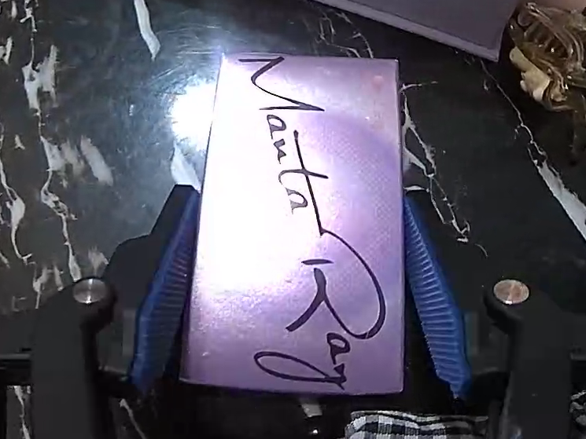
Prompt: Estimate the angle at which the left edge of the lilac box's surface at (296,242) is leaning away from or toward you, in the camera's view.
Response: 0°

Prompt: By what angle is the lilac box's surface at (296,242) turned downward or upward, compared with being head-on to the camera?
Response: upward by 11°

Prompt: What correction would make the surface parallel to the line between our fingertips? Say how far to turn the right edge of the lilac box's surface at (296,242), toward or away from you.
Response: turn it away from me by 1°

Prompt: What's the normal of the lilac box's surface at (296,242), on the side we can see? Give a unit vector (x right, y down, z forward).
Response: [0.00, -0.24, -0.97]

